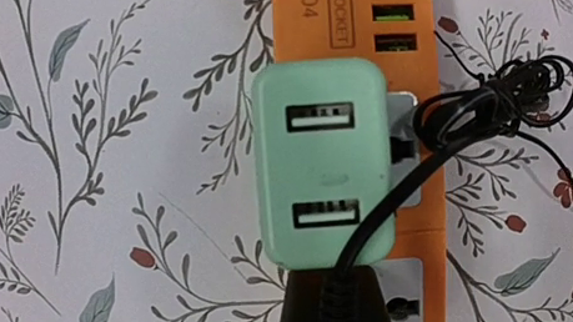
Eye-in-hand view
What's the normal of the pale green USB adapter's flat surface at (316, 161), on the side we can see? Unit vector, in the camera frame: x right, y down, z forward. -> [-0.04, 0.08, -1.00]
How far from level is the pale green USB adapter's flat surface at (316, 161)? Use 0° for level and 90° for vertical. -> 2 degrees
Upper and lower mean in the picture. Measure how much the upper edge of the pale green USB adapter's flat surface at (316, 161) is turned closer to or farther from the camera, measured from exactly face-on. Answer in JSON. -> {"direction": "closer", "degrees": 5}
